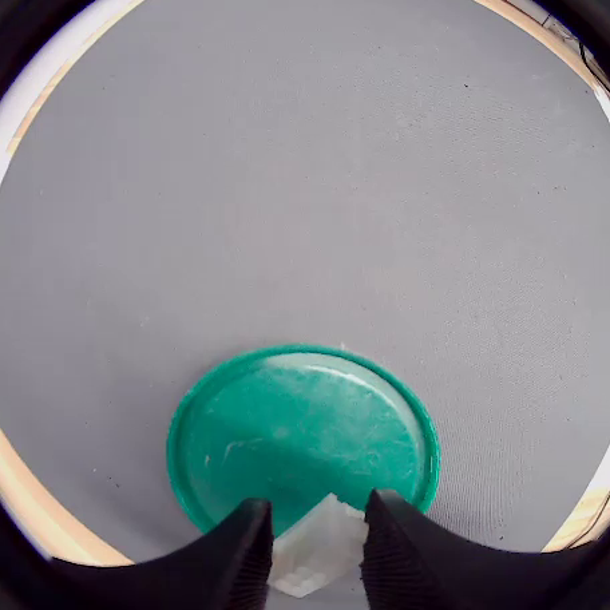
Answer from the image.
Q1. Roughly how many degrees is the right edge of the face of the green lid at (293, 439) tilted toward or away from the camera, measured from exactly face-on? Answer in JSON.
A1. {"direction": "toward", "degrees": 4}

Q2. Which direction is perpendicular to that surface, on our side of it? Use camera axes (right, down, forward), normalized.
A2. x=-0.03, y=-0.06, z=-1.00

